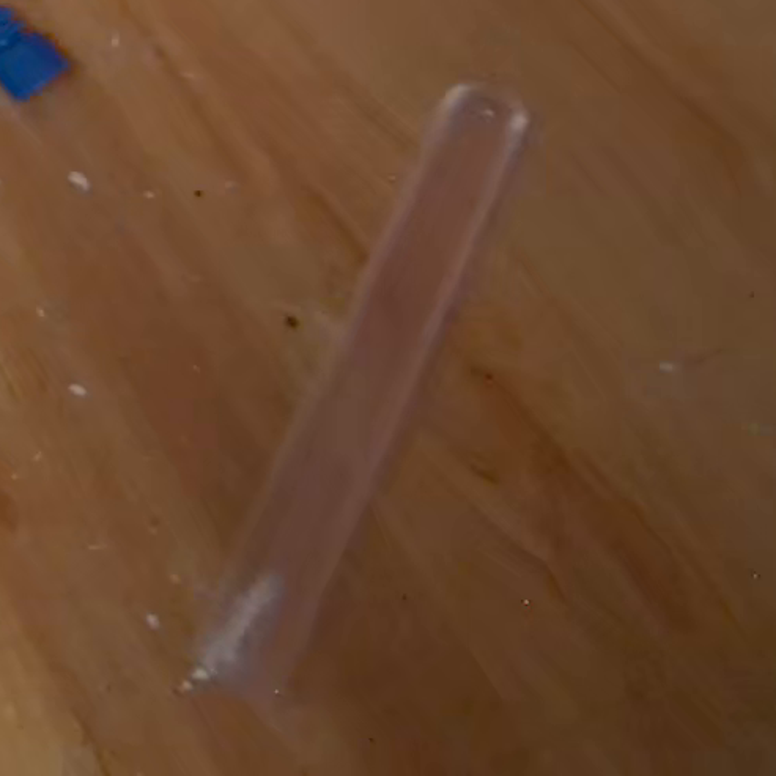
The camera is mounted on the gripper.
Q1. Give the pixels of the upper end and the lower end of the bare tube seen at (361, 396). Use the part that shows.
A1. (499, 92) and (223, 701)

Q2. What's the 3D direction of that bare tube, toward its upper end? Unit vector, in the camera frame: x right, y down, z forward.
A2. x=0.42, y=-0.87, z=0.25

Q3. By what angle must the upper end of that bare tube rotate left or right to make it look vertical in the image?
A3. turn it left by 24 degrees

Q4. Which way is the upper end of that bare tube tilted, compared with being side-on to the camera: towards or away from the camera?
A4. away

